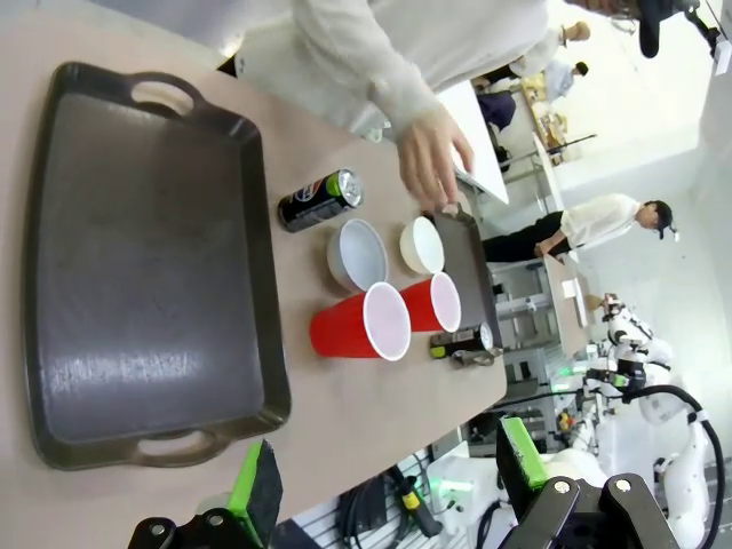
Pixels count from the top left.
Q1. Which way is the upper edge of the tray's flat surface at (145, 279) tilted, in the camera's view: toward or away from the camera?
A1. away

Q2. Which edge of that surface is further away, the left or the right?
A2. right

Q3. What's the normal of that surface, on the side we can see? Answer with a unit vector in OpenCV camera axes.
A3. [0.80, -0.23, -0.56]

